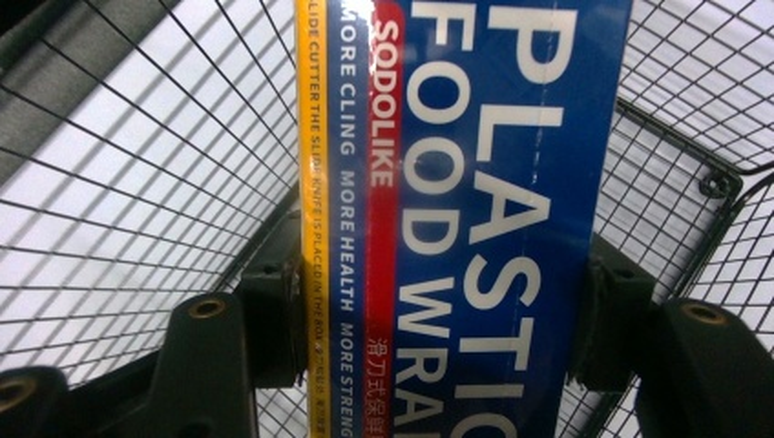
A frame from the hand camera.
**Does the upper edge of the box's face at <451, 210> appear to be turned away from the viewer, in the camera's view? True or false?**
False.

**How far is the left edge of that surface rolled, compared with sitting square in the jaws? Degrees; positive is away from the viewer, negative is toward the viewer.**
-1

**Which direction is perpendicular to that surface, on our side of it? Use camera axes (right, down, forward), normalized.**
(0.03, 0.25, -0.97)

